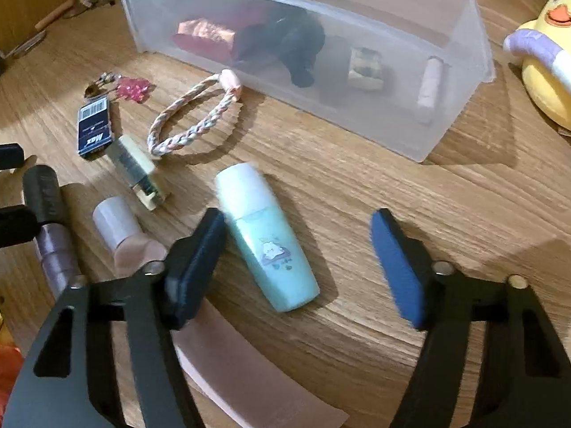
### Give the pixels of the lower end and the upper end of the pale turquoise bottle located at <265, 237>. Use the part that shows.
<301, 305> and <231, 166>

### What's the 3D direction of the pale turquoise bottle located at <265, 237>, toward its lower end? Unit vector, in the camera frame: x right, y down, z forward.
[0.45, 0.83, -0.34]

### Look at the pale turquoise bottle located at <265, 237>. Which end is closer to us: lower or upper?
lower

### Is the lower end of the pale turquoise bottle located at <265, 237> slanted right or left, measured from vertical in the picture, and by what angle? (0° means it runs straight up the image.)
right by 27 deg

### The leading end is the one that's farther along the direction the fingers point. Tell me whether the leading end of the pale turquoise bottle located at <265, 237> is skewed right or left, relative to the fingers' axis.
left

